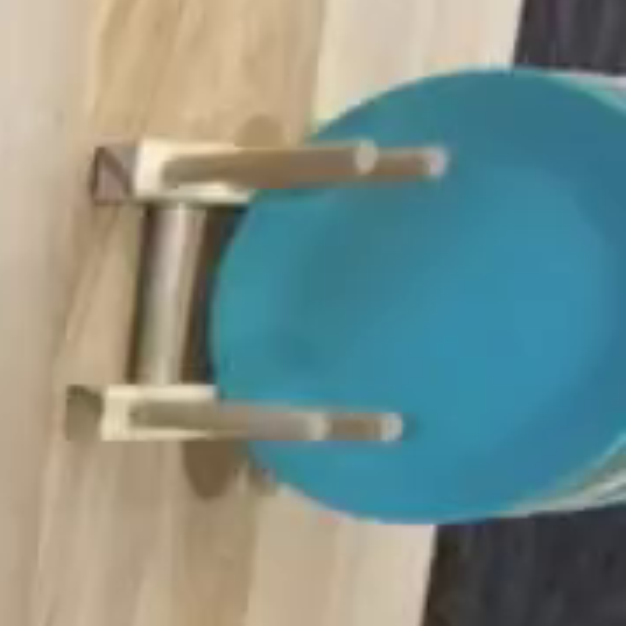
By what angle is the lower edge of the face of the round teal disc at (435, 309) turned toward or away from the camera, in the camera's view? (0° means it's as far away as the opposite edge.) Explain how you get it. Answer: Normal (right, down, forward): [-0.49, -0.08, -0.87]
Result: 5 degrees toward.
